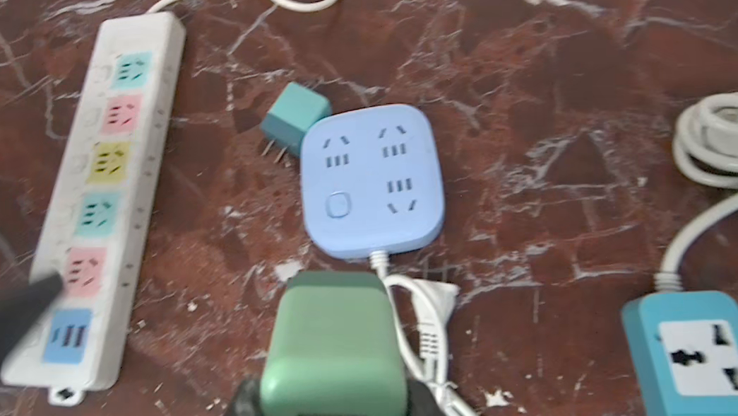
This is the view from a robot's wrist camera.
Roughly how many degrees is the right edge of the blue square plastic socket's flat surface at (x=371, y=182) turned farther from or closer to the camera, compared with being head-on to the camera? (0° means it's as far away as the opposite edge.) 9 degrees closer to the camera
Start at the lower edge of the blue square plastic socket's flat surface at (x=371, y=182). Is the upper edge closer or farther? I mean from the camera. Farther
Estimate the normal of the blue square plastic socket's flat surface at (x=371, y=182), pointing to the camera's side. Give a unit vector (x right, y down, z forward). (-0.16, -0.28, -0.95)
